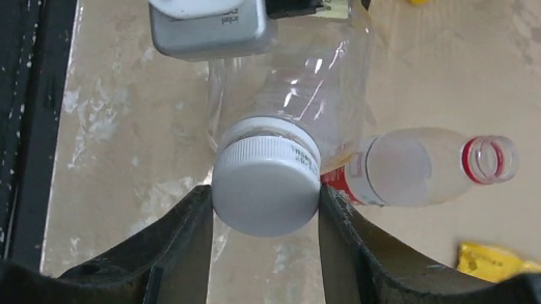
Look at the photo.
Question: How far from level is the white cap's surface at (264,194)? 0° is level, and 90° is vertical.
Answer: 39°.

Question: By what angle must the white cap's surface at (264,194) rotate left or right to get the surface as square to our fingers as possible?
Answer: Turn it right by 1°.

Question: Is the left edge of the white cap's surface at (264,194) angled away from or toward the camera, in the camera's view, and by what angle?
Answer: Away by 2°.

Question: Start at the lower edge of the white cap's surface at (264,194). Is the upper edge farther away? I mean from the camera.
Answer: No.

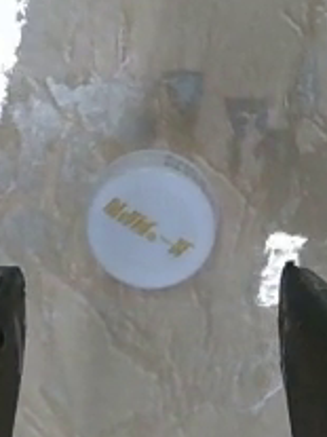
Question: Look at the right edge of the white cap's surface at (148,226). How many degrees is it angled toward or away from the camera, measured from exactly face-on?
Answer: Toward by 5°.

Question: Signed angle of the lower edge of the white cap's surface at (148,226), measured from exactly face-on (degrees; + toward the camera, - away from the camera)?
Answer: -20

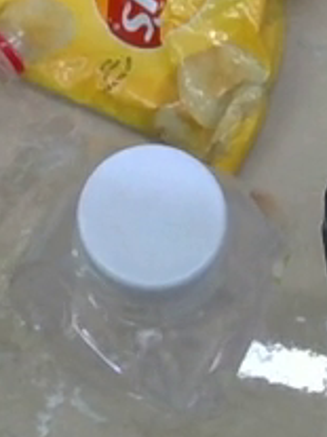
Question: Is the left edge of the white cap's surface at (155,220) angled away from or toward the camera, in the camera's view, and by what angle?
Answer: Toward by 1°.

